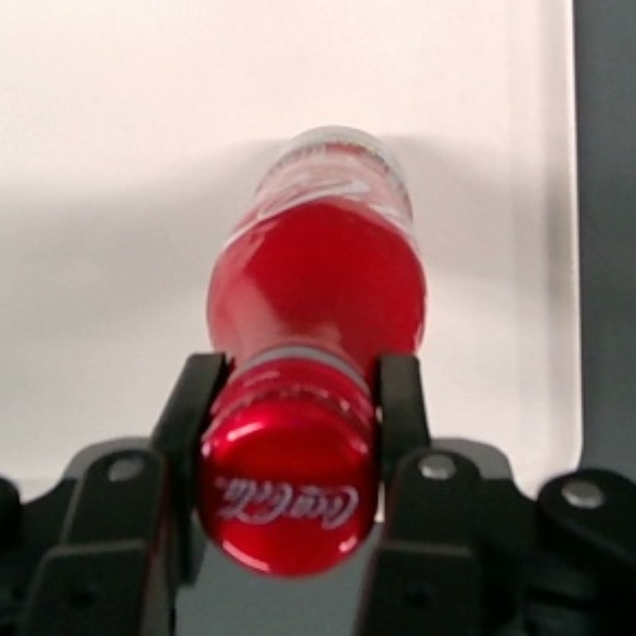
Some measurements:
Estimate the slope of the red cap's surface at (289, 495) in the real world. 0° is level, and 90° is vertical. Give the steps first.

Normal (right, down, forward): x=-0.03, y=0.29, z=-0.96
Up: x=-0.07, y=0.37, z=-0.93
Result: 5 degrees.

